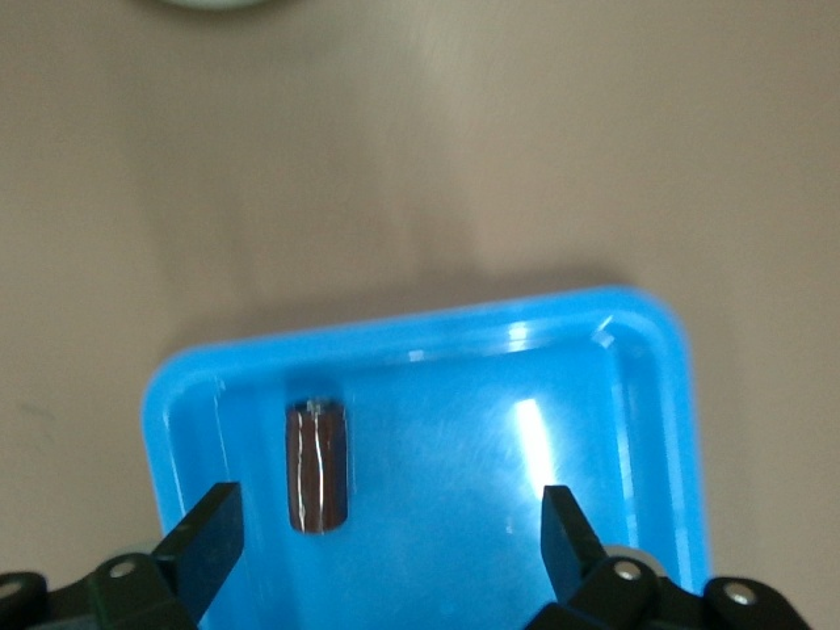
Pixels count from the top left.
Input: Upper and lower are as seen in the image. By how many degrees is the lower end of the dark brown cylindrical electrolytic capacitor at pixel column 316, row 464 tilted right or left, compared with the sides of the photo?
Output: 3 degrees right.
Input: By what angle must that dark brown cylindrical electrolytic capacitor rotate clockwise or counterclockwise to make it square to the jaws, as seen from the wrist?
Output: Turn it 1 degree clockwise.
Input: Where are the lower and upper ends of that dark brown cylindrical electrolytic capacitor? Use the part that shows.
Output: column 319, row 532 and column 312, row 400
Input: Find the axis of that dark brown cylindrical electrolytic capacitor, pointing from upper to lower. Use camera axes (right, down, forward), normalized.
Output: (0.04, 1.00, 0.03)
